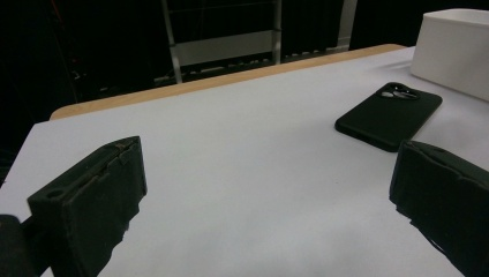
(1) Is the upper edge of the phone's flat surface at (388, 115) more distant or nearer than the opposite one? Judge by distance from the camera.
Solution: More distant
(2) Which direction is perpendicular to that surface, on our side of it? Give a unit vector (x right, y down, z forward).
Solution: (-0.02, -0.80, -0.59)
